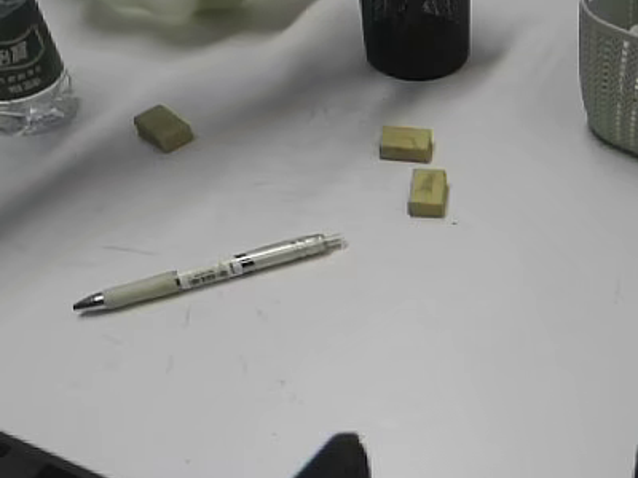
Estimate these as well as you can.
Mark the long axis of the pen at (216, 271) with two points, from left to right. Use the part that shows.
(74, 309) and (343, 237)
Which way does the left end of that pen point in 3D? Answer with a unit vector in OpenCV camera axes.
[-0.96, 0.28, -0.08]
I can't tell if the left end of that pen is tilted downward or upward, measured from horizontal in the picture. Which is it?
Down.
